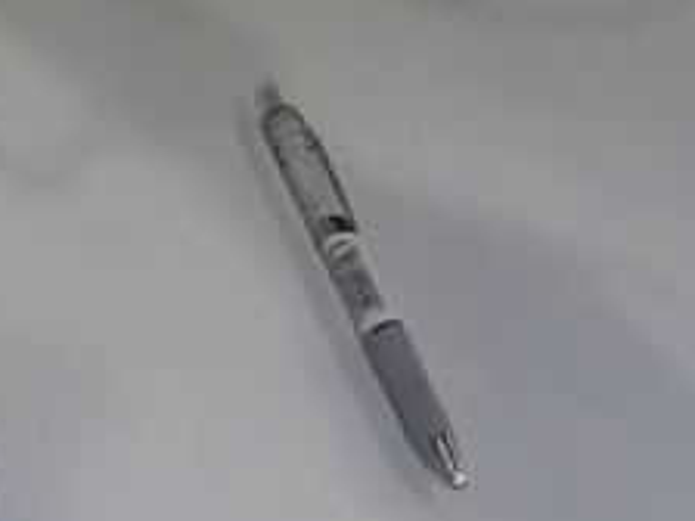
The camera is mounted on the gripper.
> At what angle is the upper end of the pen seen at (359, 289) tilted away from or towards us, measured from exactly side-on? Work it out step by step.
Ends: upper (265, 85); lower (453, 491)
Axis, lower to upper (right, down, forward): [-0.39, -0.80, 0.46]
Result: away by 27°
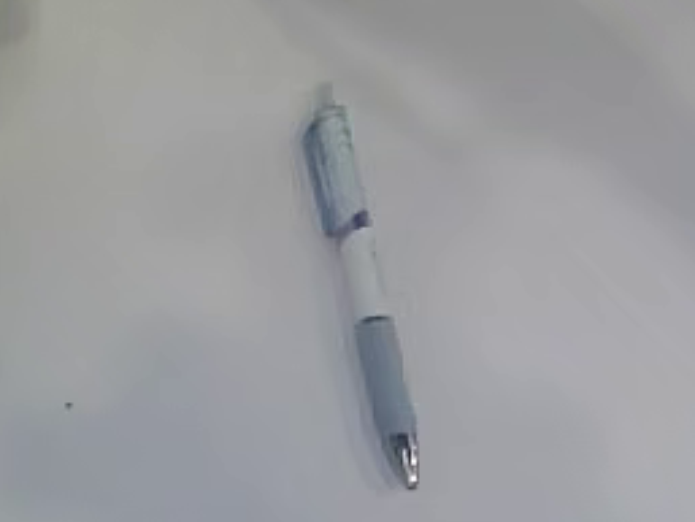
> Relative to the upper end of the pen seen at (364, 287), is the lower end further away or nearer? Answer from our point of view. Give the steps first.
Ends: lower (413, 488); upper (316, 88)
Axis, upper to lower (right, down, forward): [0.20, 0.86, -0.46]
Result: nearer
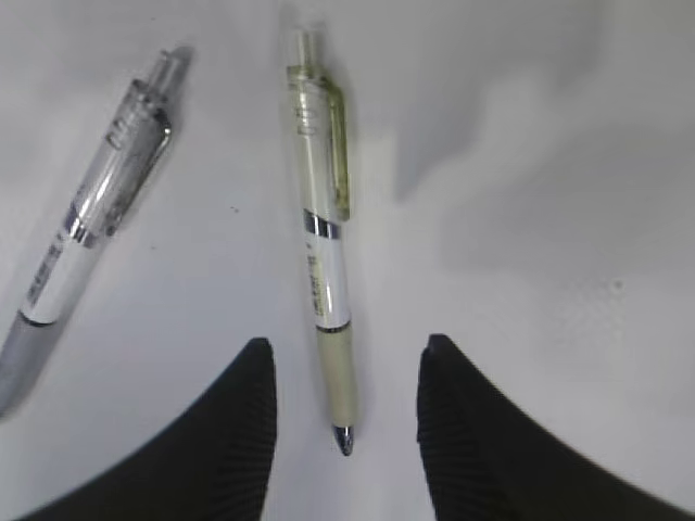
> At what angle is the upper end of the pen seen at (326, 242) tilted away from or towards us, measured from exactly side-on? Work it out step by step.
Ends: upper (307, 30); lower (344, 455)
Axis, lower to upper (right, down, forward): [-0.07, -0.94, -0.34]
Result: towards by 21°
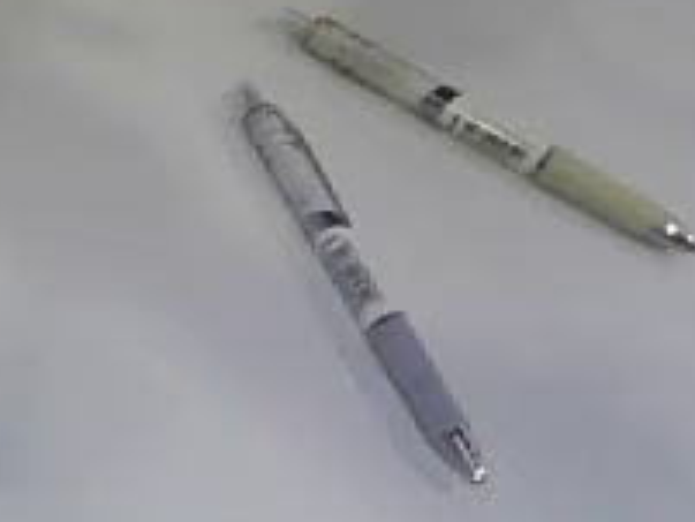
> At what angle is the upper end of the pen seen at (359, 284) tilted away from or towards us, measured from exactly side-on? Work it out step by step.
Ends: upper (245, 86); lower (476, 485)
Axis, lower to upper (right, down, forward): [-0.44, -0.78, 0.45]
Result: away by 27°
